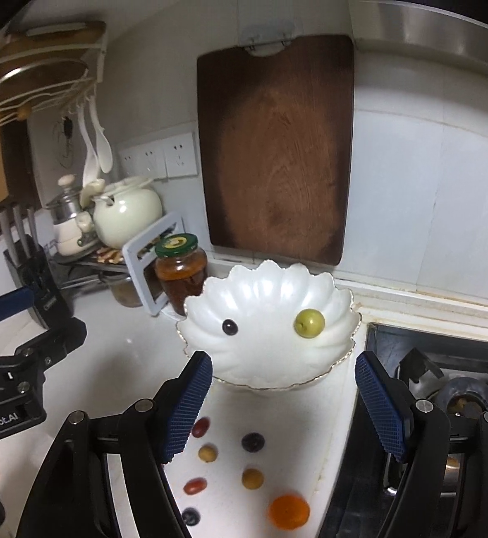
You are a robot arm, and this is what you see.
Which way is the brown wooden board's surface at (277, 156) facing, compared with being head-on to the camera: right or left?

Left.

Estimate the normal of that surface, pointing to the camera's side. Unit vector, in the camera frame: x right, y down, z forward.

x=-0.46, y=0.49, z=-0.74

